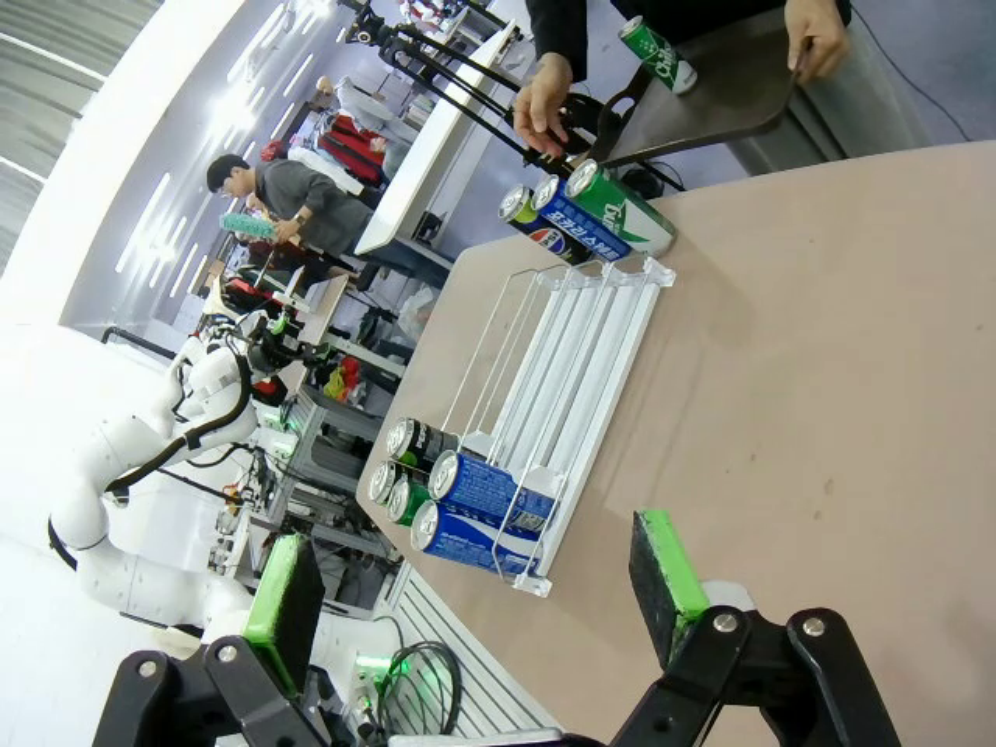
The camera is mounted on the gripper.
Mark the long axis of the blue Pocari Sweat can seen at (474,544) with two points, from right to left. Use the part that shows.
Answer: (537,564) and (412,522)
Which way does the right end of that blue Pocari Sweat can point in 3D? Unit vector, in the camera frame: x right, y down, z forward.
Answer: [0.81, 0.41, 0.42]
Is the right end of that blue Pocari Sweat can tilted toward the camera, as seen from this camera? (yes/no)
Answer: no
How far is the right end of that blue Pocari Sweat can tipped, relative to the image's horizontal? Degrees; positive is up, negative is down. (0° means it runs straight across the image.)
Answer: -18
